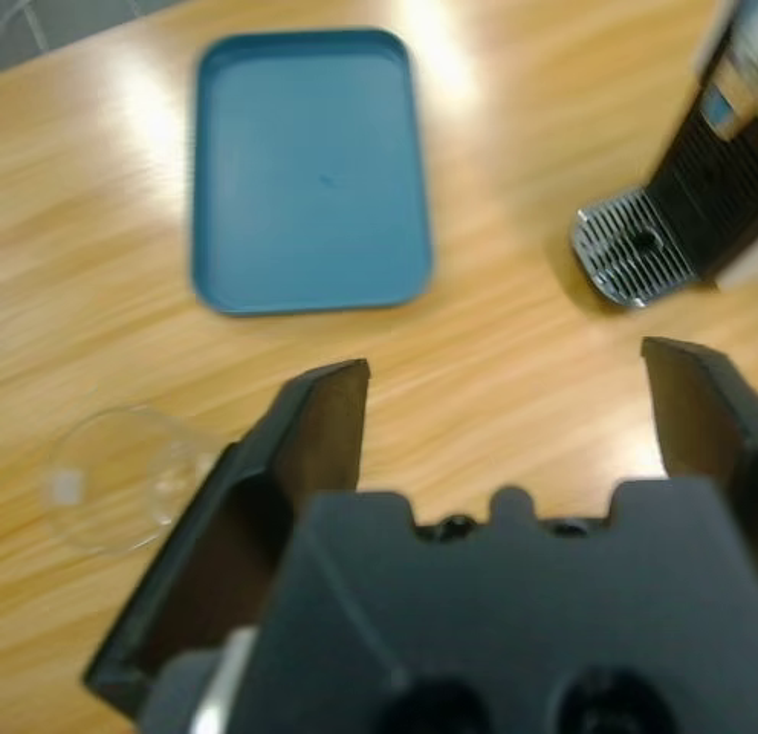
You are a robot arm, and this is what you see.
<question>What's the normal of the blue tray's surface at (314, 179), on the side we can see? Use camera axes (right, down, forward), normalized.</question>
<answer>[-0.18, -0.25, -0.95]</answer>
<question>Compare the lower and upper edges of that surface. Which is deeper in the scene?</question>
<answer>upper</answer>
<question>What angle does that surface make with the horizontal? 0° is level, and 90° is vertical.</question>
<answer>0 degrees</answer>
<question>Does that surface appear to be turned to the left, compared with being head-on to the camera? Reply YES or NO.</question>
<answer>YES</answer>
